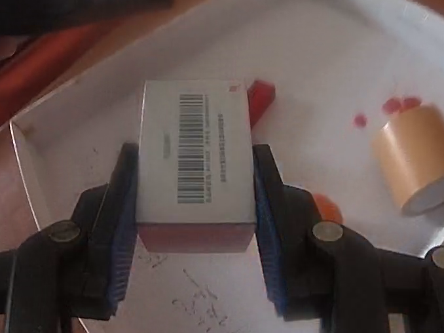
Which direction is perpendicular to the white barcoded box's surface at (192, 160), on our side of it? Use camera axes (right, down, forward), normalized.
(0.07, -0.44, -0.89)
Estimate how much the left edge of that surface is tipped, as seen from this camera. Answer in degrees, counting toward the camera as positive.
1
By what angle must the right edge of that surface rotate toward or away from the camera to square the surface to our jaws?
turn it toward the camera by 1°
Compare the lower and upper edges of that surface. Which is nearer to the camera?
lower
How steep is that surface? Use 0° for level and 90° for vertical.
12°
